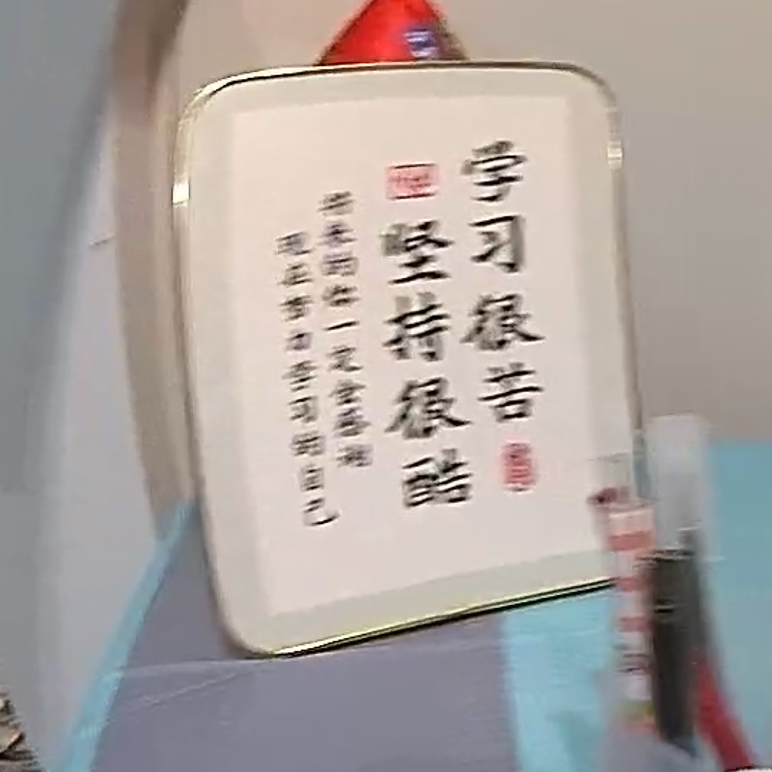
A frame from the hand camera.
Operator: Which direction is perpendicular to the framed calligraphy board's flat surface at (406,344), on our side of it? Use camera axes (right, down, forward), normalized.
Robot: [0.14, -0.10, -0.99]
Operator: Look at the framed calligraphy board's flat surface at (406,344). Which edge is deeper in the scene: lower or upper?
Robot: upper
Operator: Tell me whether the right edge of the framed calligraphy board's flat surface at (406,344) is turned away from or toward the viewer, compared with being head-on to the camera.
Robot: away
